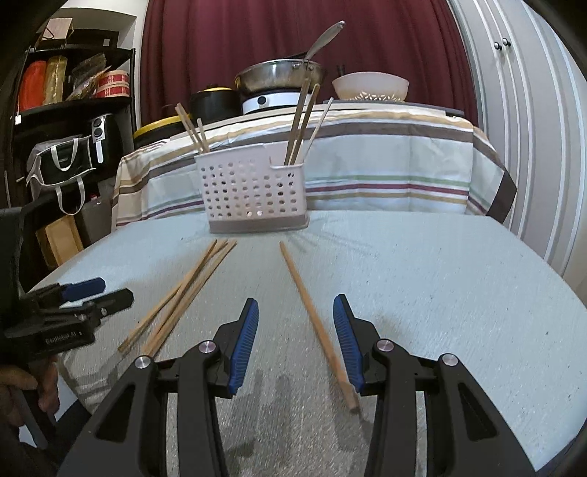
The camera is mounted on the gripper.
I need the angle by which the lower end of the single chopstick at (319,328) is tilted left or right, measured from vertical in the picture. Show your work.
Ends: lower (357,413); upper (280,241)
Result: right by 24 degrees
